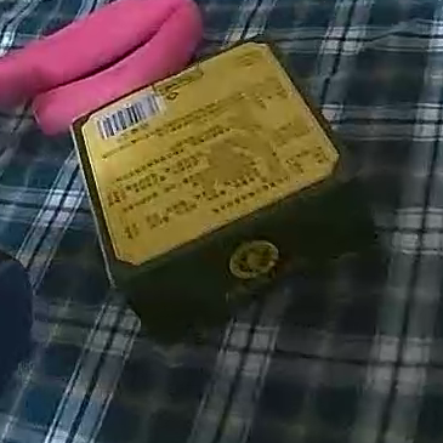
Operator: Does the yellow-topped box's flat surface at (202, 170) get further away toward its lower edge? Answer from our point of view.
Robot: no
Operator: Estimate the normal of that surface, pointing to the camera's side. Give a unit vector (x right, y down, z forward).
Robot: [-0.31, -0.56, -0.77]
